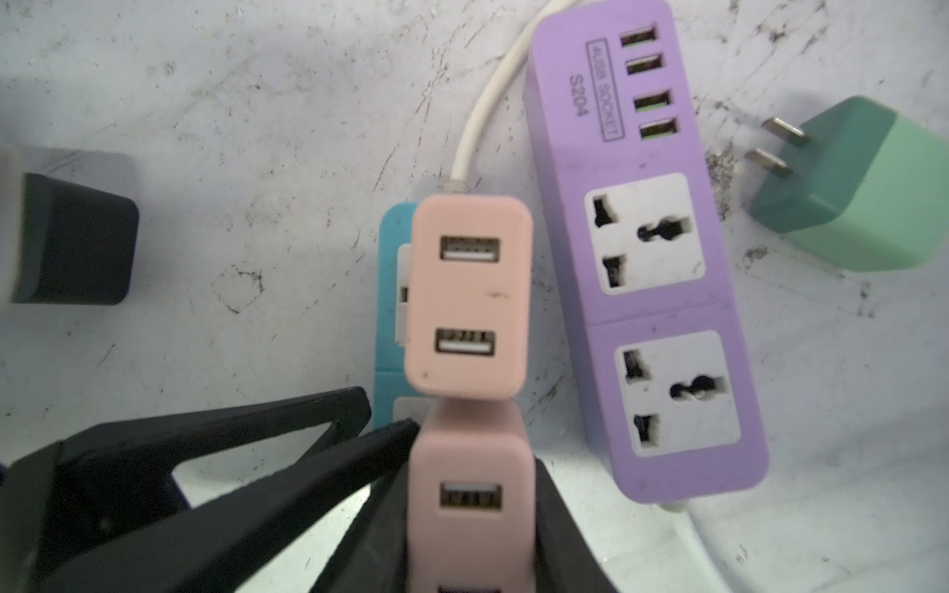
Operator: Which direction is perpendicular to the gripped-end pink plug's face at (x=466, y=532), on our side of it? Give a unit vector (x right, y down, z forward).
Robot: x=-0.05, y=-0.04, z=-1.00
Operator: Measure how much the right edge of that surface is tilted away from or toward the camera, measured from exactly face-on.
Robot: 5° toward.
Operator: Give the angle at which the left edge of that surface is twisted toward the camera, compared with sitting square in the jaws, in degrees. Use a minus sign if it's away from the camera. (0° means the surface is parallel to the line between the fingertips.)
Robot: -4
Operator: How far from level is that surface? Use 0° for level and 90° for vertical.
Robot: 1°.
